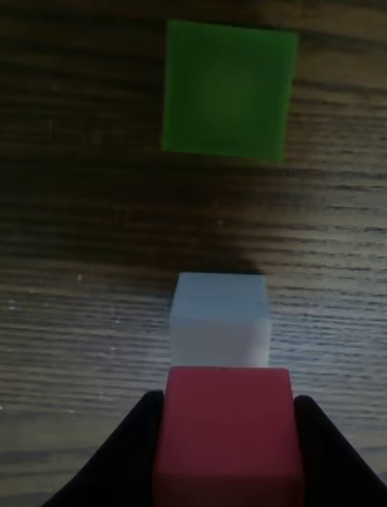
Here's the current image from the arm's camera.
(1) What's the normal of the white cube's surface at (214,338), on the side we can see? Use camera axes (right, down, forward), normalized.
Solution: [-0.09, 0.20, -0.98]
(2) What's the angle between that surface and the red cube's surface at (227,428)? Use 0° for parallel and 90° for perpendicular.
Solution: 73 degrees
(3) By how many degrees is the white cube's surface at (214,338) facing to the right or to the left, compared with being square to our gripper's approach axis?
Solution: 2 degrees right
